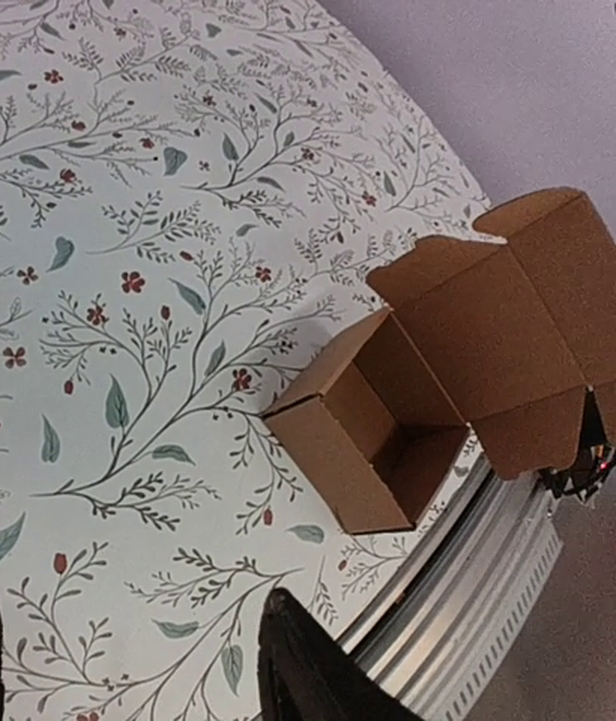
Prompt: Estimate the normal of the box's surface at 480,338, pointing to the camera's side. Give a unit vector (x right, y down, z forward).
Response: x=-0.55, y=0.57, z=-0.60

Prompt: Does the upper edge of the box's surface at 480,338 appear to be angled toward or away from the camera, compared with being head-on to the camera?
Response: toward

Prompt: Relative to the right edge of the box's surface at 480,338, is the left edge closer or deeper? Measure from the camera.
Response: deeper

